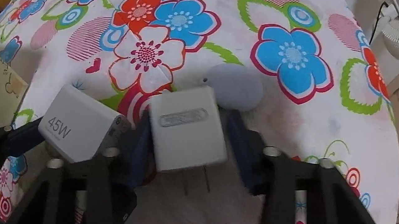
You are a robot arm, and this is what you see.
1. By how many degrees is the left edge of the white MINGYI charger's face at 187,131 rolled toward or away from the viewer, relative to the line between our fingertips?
3 deg away from the viewer.
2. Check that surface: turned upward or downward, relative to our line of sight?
Upward.
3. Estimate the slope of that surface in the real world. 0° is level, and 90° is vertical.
1 deg.
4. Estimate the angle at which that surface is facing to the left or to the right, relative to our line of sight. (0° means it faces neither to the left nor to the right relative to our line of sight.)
3 deg to the left.
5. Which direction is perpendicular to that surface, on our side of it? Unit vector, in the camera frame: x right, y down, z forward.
(0.00, -0.36, -0.93)
